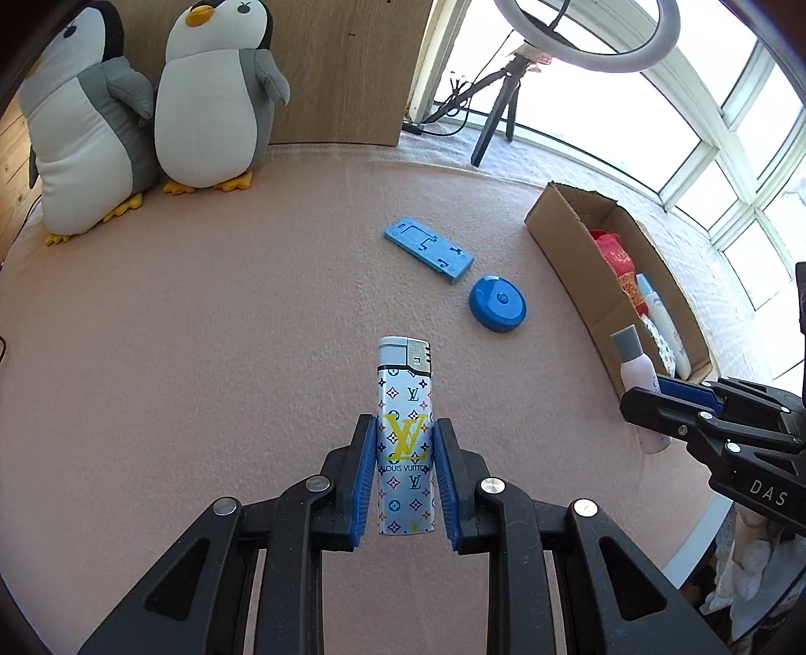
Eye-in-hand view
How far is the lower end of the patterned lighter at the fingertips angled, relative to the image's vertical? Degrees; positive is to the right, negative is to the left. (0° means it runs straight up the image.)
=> 0
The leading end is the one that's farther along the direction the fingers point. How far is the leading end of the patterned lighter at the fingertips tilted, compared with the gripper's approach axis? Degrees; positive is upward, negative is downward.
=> 54
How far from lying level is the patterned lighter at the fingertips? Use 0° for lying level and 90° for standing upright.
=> 7 degrees
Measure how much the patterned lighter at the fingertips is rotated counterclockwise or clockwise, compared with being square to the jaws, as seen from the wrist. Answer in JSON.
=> {"direction": "none", "degrees": 0}
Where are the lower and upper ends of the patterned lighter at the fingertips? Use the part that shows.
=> 404,535 and 405,336
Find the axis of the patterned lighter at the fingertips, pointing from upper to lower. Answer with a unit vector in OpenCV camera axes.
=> [-0.01, 0.92, -0.40]
